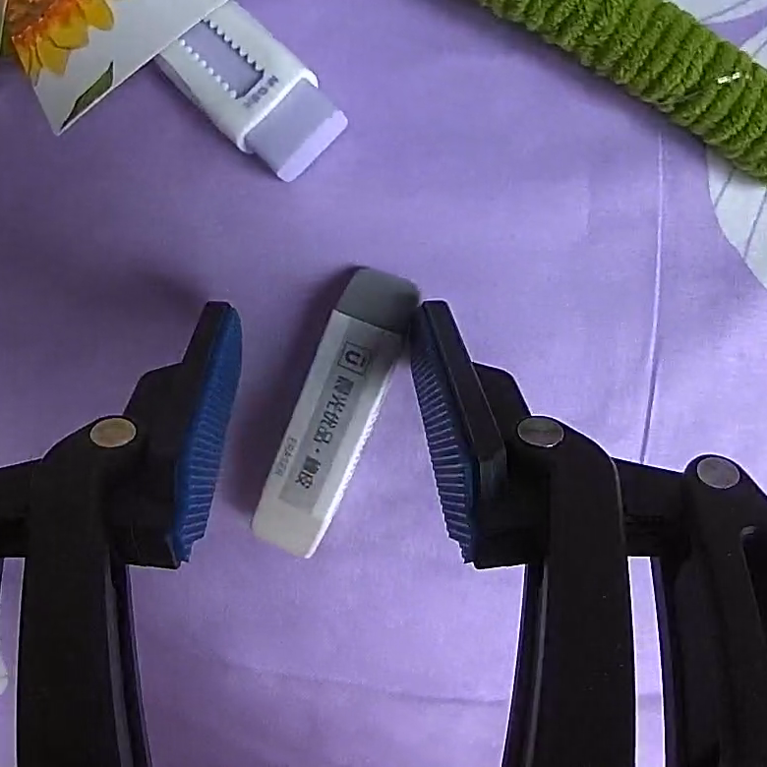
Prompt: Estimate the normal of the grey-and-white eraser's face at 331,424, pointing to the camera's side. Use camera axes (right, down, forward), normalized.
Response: [-0.11, 0.14, -0.98]

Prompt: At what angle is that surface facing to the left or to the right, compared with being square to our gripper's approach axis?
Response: Left by 13°.

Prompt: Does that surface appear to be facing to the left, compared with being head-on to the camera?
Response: Yes.

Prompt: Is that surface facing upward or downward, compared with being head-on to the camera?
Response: Down.

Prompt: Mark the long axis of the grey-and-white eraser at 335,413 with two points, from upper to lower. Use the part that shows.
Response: 382,271 and 284,552

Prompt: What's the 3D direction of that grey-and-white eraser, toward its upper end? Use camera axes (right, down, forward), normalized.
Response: [0.31, -0.94, -0.16]

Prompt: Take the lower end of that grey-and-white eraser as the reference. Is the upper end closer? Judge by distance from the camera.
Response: Yes.

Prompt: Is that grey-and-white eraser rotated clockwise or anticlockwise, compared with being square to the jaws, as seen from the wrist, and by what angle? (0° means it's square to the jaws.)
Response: Clockwise by 19°.

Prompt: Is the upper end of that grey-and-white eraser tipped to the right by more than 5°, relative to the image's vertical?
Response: Yes.

